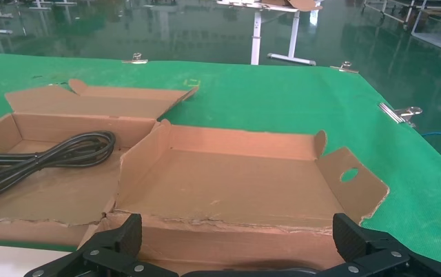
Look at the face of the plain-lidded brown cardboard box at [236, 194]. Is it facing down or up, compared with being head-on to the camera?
up
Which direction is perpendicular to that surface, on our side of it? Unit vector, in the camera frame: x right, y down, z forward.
x=0.04, y=-0.93, z=-0.36
